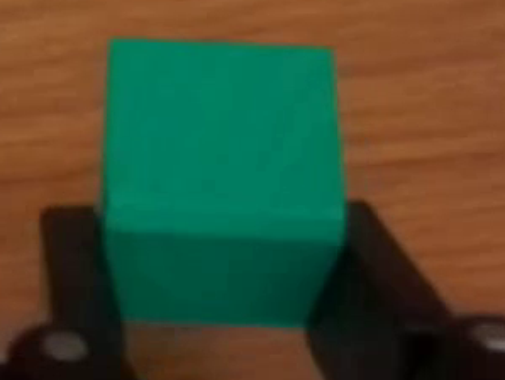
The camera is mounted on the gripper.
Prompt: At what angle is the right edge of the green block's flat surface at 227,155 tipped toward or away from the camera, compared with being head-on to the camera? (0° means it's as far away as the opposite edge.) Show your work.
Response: Normal (right, down, forward): [0.04, -0.58, -0.81]
Result: 2° away

